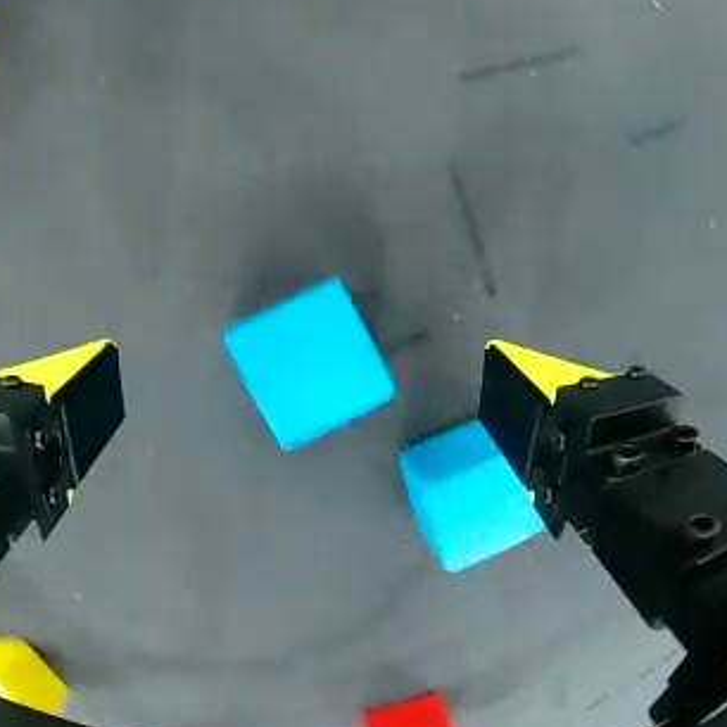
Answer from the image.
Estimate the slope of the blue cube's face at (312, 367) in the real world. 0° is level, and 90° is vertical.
6°.
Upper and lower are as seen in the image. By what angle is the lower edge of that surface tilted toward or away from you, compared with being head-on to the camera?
Away by 6°.
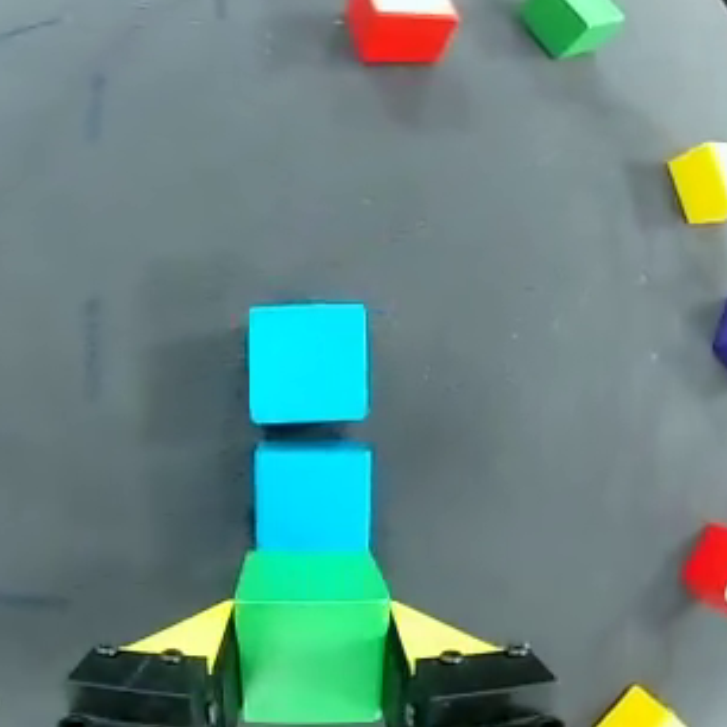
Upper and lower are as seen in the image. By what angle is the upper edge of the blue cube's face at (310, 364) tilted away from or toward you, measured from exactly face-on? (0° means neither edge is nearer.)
Away by 4°.
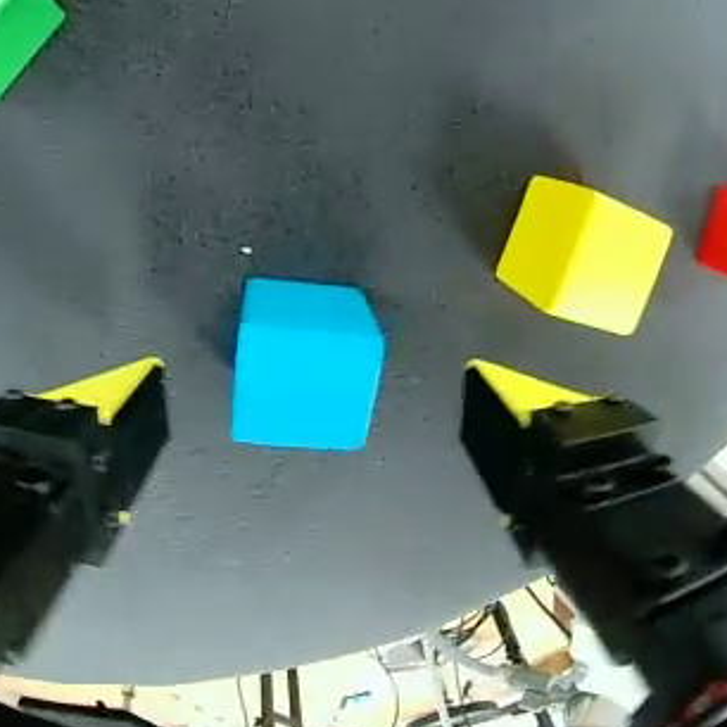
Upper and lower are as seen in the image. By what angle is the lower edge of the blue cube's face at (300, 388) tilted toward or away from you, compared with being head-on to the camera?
Away by 32°.
